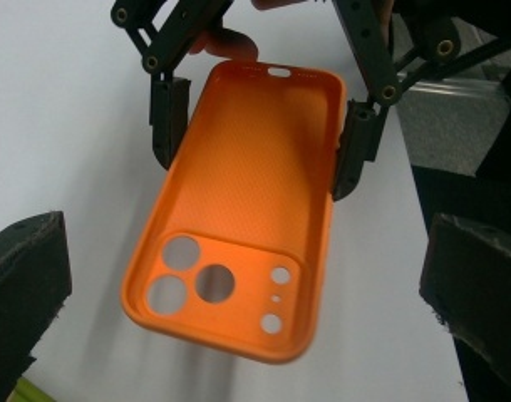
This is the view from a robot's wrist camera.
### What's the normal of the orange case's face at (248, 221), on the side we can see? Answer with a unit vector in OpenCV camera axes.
x=0.03, y=-0.49, z=-0.87

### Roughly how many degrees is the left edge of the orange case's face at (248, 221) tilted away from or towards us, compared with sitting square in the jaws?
Away by 4 degrees.

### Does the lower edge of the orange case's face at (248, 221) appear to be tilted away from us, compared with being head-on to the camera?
No.

